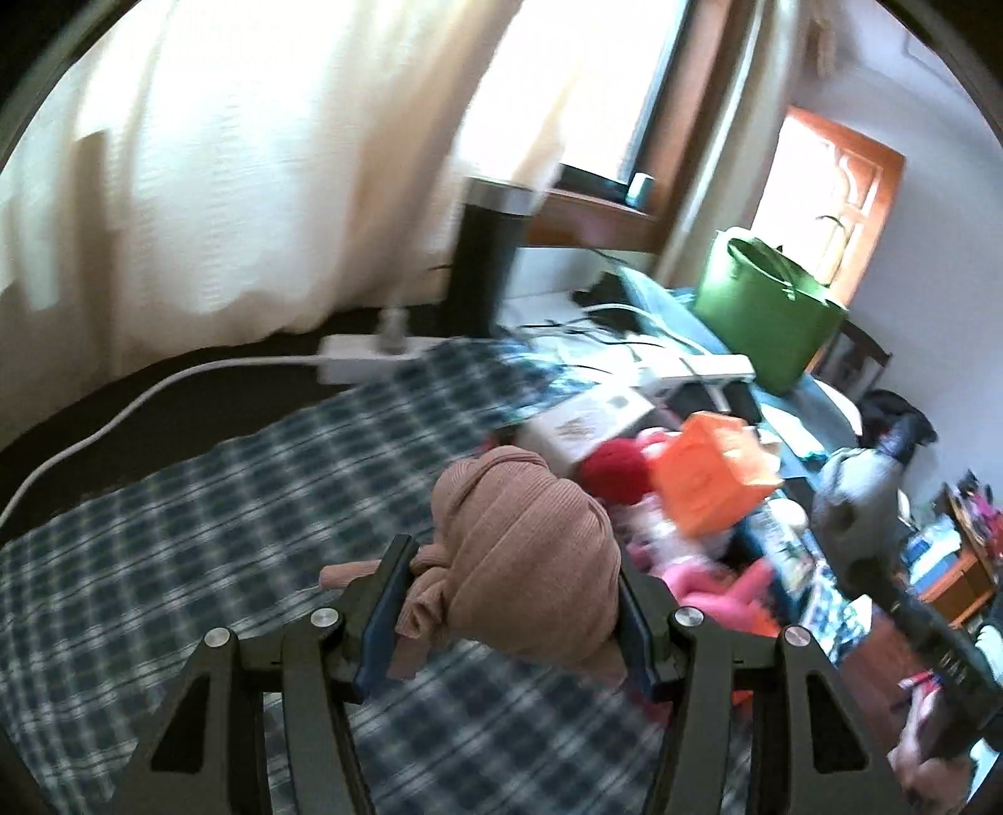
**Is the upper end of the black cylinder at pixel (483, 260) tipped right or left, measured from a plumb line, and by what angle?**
right by 1°

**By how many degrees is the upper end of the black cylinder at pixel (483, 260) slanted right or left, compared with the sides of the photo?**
right by 14°

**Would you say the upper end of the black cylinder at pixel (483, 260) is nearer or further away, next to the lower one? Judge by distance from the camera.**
nearer

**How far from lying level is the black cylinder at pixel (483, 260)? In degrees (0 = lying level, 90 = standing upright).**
88°

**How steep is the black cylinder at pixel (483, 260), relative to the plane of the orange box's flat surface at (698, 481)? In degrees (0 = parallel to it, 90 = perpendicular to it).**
18°

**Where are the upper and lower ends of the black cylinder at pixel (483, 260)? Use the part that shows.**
(503, 182) and (465, 339)

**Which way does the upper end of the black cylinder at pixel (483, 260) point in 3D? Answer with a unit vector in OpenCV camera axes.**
x=0.23, y=-0.76, z=-0.60

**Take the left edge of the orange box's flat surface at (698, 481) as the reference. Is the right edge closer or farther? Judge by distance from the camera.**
closer

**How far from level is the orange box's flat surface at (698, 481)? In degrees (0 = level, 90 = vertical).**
70°

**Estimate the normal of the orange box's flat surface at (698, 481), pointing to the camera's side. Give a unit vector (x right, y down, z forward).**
x=-0.80, y=-0.20, z=-0.56

